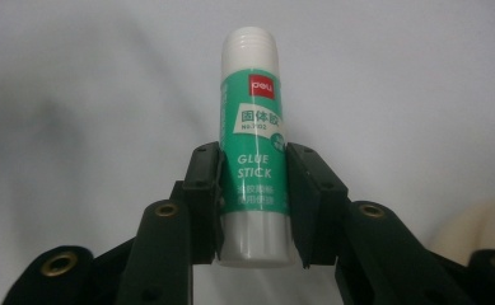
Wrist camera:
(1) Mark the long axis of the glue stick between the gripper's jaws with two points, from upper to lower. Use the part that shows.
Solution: column 246, row 27 and column 259, row 267
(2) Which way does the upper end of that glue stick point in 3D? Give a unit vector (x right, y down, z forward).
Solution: (-0.04, -0.90, 0.43)
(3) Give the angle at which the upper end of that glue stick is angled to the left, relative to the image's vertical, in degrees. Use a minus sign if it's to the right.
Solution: 3
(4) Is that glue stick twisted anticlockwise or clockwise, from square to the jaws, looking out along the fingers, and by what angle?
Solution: 0 deg
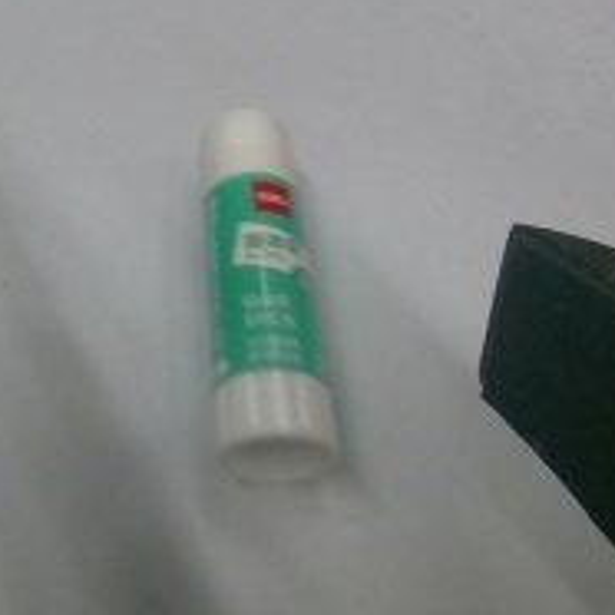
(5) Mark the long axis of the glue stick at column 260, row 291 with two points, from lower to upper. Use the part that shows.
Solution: column 279, row 482 and column 241, row 110
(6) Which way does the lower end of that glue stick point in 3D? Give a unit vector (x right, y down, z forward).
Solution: (0.11, 0.84, -0.54)
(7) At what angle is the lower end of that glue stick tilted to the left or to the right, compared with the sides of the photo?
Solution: 6 deg right
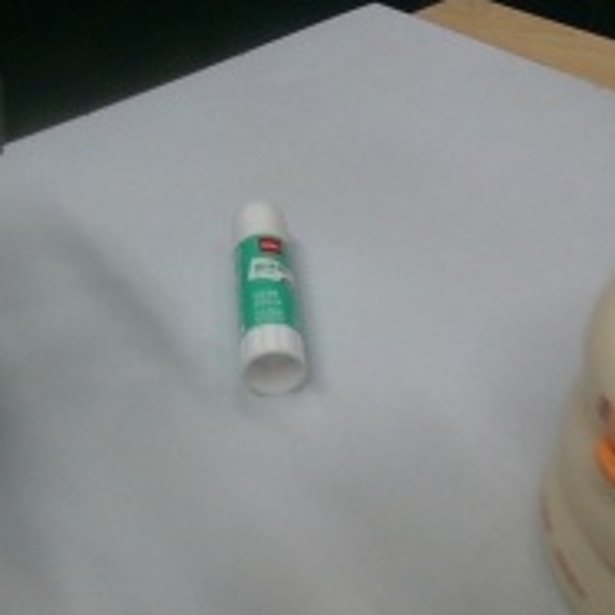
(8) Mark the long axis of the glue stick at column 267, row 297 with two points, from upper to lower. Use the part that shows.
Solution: column 258, row 202 and column 276, row 392
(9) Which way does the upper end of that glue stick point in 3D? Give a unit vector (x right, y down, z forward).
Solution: (-0.10, -0.71, 0.69)
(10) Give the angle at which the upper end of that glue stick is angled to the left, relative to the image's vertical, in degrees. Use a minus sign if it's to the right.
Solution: 5
